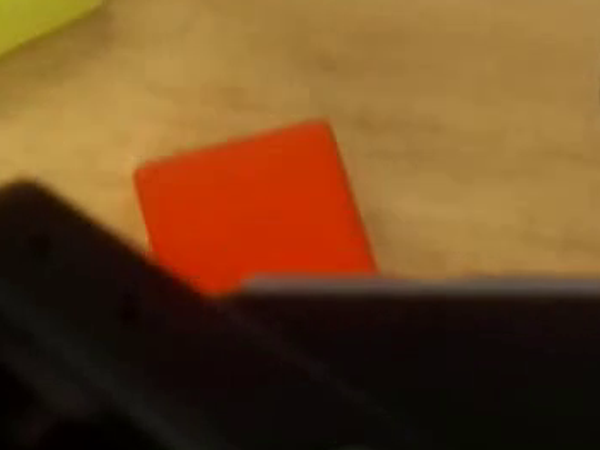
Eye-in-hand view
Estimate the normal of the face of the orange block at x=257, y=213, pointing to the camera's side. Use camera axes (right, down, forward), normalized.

[0.07, -0.04, -1.00]

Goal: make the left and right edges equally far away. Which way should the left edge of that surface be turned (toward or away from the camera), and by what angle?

turn it away from the camera by 2 deg

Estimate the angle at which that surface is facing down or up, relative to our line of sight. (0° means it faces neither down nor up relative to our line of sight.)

up by 3 deg

